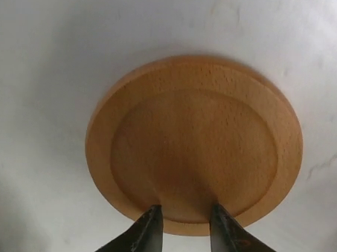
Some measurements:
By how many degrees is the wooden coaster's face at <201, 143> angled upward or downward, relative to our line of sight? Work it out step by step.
Normal (right, down, forward): x=-0.13, y=0.49, z=-0.86
Result: Downward by 32°
